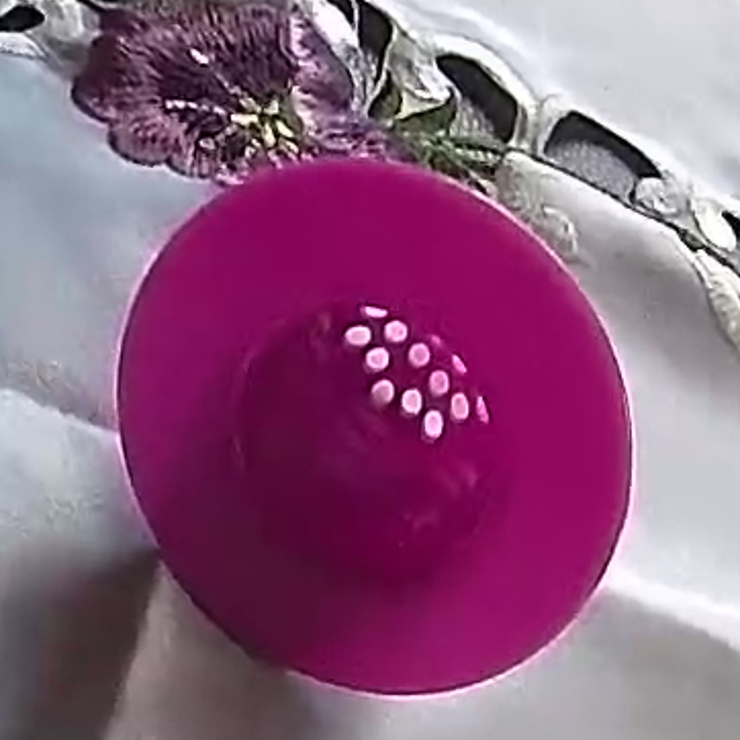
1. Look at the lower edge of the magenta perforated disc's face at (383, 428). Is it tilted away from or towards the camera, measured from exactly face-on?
Away
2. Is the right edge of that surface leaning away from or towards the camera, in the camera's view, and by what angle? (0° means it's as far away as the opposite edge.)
13 degrees towards
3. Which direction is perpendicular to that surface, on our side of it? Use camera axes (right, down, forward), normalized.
[-0.23, 0.23, -0.95]
